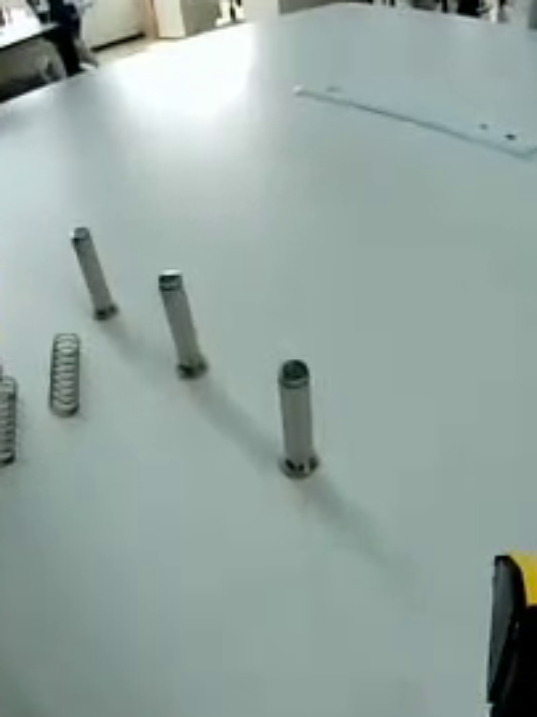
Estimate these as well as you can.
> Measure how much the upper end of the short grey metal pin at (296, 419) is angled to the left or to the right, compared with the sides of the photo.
3° left
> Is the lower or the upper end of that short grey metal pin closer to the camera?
upper
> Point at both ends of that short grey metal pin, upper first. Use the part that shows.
(292, 360) and (299, 477)
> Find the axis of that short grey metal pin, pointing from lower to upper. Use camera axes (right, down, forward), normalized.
(-0.08, -0.73, -0.68)
